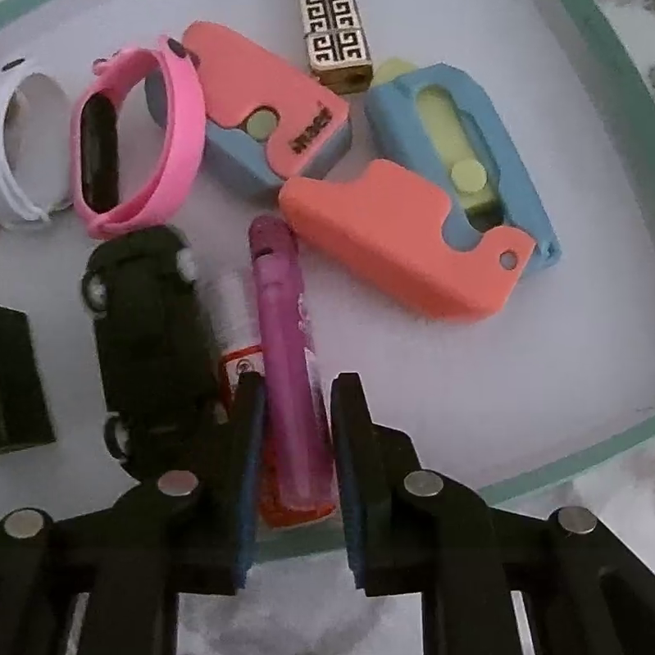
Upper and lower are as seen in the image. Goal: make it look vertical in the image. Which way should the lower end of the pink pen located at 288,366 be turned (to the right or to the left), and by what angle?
turn it left by 7°

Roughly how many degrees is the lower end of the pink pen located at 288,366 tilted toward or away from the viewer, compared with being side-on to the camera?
toward by 11°

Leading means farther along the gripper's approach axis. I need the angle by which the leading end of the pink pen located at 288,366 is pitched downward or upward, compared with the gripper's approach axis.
up by 53°

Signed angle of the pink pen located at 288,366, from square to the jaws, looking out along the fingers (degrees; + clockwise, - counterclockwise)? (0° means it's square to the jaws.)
-9

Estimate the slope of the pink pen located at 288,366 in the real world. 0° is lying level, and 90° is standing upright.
8°

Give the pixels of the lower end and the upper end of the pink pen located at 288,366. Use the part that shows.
308,517 and 269,214

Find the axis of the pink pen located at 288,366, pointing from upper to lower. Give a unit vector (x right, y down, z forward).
x=0.15, y=0.96, z=-0.23

